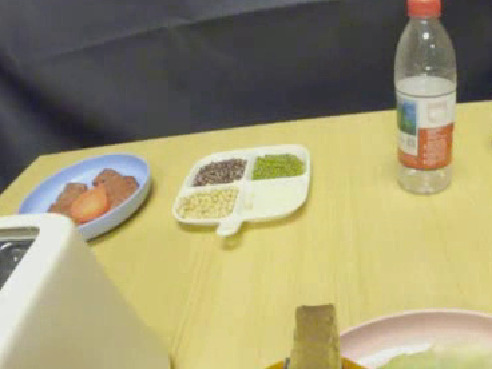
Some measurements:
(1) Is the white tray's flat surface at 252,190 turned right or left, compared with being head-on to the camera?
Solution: Left
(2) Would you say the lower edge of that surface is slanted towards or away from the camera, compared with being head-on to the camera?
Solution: Towards
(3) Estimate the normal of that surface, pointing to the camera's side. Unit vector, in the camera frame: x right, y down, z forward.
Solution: (-0.20, -0.82, -0.54)
